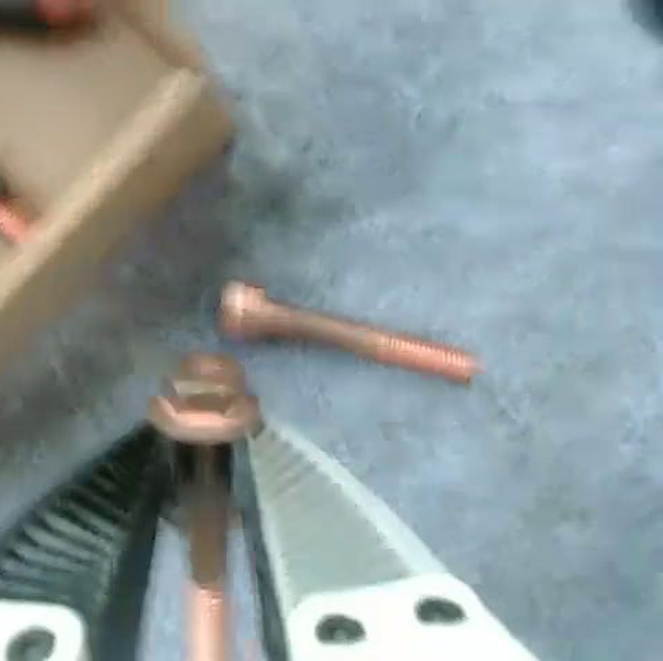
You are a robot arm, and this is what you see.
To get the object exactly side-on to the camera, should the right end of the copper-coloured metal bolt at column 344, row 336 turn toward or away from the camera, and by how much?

Turn it toward the camera by 8°

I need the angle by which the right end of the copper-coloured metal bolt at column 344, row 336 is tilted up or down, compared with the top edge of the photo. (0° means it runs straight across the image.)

Down by 13°

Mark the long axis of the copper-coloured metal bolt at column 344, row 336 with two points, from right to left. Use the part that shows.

column 481, row 368 and column 219, row 306

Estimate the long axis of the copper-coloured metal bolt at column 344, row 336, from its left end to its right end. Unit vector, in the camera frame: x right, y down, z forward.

(0.97, 0.23, 0.11)

